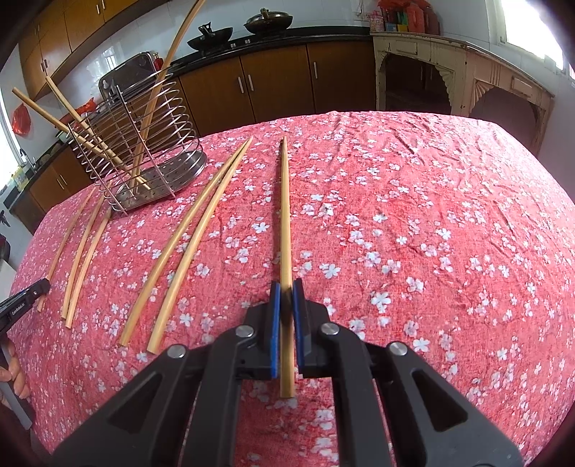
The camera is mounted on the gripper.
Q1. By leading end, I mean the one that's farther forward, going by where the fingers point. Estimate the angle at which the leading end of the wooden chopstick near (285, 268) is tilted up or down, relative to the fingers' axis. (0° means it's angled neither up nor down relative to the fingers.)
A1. up by 35 degrees

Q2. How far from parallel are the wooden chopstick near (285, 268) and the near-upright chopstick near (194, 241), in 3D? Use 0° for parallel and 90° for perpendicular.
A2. 10 degrees

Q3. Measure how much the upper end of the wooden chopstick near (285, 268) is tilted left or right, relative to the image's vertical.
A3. 0 degrees

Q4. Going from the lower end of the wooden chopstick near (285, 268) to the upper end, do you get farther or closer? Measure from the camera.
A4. farther

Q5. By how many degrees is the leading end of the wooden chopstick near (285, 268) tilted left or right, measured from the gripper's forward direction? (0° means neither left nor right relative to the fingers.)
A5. left by 1 degree

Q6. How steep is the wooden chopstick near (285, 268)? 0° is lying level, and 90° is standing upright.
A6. 0 degrees

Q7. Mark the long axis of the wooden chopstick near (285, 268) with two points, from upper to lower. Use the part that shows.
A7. (284, 136) and (287, 397)

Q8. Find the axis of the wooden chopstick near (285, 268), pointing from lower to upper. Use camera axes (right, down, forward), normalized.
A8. [-0.01, -0.76, 0.65]

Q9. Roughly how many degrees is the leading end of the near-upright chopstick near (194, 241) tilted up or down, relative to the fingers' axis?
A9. up by 38 degrees

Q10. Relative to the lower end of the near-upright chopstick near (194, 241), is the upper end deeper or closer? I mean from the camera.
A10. deeper

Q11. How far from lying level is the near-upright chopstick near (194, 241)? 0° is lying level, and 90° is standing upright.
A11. 1 degree

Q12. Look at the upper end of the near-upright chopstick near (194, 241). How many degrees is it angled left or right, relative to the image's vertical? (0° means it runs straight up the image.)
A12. right by 25 degrees

